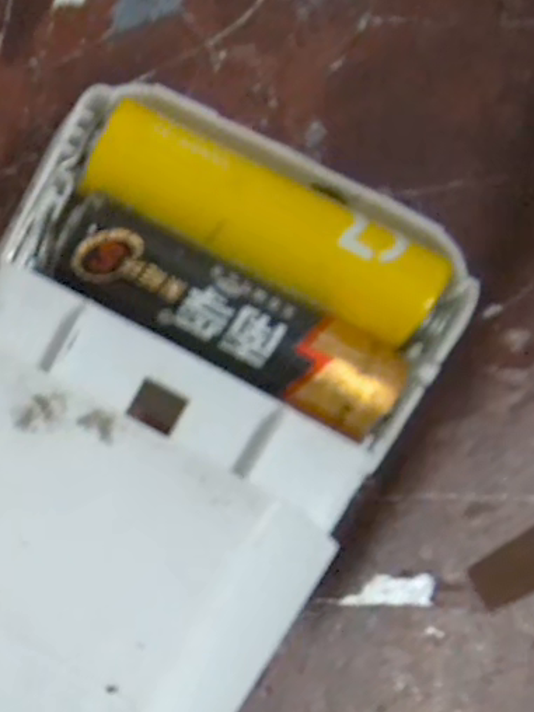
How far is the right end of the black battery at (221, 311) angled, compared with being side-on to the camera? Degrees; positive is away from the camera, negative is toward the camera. 6
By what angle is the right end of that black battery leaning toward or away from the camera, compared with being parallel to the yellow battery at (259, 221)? away from the camera by 1°
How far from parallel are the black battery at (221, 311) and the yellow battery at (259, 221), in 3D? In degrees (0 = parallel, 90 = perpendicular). 1°
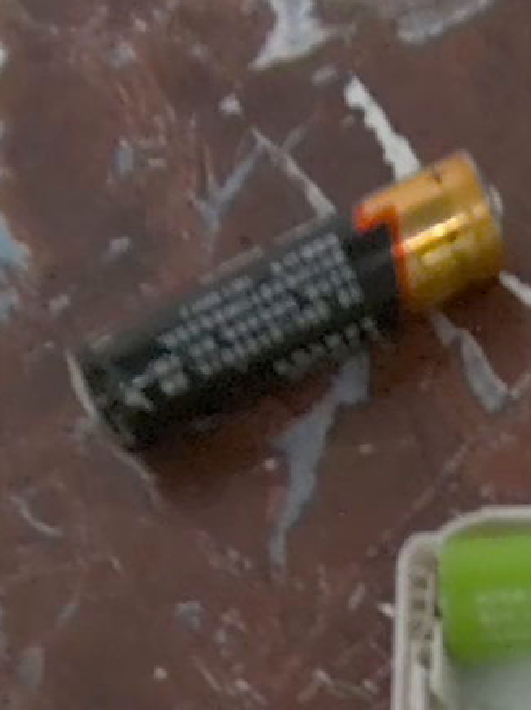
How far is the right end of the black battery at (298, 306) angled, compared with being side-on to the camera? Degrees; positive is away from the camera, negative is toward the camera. -2
